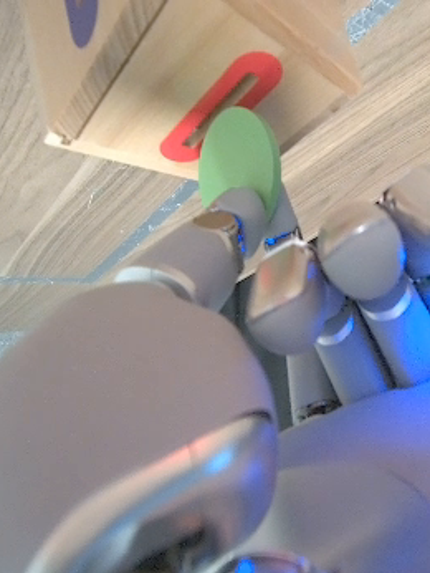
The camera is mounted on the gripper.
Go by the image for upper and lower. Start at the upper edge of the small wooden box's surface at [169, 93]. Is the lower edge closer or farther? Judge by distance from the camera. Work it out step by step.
Normal (right, down, forward): (0.24, 0.92, -0.30)
Result: farther

